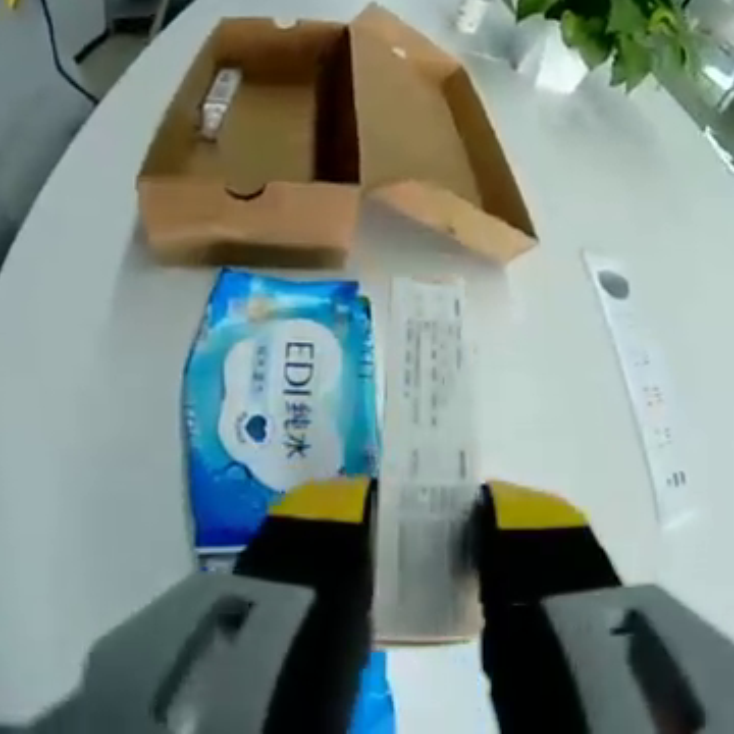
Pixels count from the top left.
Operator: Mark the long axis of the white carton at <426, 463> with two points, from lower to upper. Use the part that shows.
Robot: <423, 644> and <430, 278>
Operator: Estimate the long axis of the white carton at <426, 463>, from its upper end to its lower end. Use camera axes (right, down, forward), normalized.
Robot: [-0.10, 0.87, -0.49]
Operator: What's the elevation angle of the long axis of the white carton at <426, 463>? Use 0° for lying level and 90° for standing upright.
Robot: 5 degrees.
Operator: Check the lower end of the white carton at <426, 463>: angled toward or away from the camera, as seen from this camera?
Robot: Toward the camera.
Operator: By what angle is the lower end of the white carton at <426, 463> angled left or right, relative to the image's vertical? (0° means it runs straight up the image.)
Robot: Left by 1 degree.
